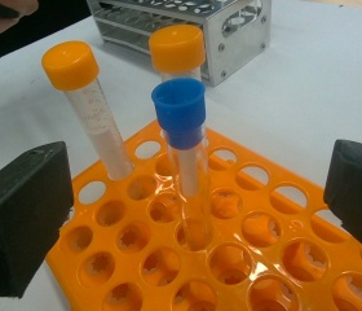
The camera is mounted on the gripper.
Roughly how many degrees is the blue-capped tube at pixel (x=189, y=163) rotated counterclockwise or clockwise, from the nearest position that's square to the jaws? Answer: counterclockwise by 9 deg
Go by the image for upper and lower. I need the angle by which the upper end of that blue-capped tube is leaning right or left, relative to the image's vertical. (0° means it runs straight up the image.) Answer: left by 8 deg
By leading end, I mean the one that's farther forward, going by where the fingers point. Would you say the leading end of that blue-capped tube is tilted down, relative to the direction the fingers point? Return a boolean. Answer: true
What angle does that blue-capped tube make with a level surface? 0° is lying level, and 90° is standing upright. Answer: 86 deg
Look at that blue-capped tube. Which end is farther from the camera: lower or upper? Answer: the lower end
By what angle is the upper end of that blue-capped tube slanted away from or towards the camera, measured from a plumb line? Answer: 0 deg
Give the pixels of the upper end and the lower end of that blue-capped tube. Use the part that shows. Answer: (x=177, y=78) and (x=201, y=249)
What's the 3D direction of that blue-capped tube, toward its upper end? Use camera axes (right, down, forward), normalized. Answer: (-0.12, -0.68, -0.72)
